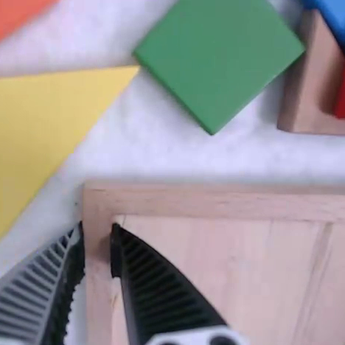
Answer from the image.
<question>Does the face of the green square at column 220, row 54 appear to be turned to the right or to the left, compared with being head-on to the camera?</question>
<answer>to the right</answer>
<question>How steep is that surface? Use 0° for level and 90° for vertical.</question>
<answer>3 deg</answer>
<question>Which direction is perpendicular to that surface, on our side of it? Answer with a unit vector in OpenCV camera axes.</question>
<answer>[0.16, 0.29, -0.94]</answer>
